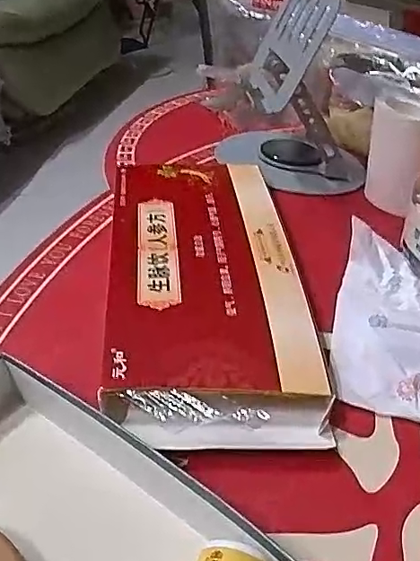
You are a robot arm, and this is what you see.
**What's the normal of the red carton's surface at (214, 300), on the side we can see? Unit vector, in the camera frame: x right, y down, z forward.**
x=0.02, y=-0.80, z=-0.60

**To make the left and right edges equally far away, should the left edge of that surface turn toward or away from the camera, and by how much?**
Turn it 2 degrees away from the camera

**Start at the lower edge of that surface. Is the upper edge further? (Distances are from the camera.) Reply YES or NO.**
YES

